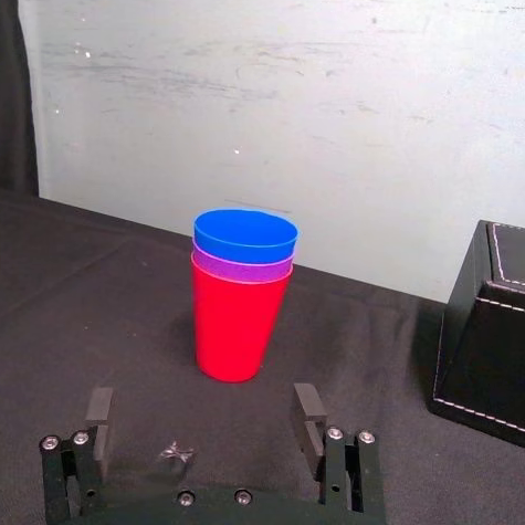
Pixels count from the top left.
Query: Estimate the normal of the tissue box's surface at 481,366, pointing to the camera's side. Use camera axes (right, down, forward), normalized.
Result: x=-0.36, y=0.36, z=-0.86
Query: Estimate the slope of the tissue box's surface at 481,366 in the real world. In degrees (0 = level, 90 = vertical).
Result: 90°
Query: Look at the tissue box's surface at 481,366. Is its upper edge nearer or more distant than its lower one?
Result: Nearer
